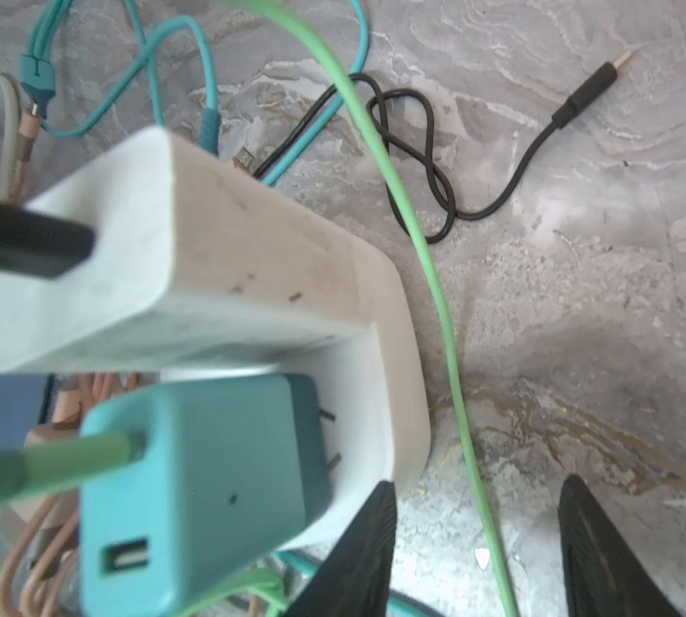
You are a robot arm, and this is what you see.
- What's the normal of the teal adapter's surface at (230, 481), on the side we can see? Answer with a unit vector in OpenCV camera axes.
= [0.79, -0.28, -0.55]
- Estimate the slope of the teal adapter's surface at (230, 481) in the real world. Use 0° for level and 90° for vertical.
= 89 degrees
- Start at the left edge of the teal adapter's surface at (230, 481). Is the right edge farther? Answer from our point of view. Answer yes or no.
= yes
